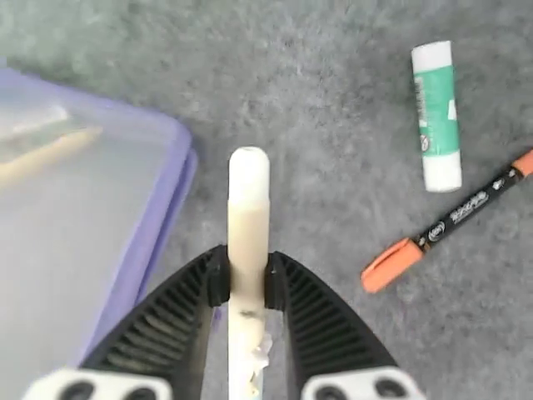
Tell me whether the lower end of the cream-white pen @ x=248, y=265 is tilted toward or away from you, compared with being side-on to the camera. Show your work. Ends: lower x=243, y=399; upper x=252, y=147
Axis, upper to lower (right, down, forward): [-0.05, 0.93, 0.35]
Result: away from me
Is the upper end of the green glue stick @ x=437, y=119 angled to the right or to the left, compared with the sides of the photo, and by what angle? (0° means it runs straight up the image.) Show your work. Ends: upper x=429, y=43; lower x=445, y=191
Result: to the left by 6°
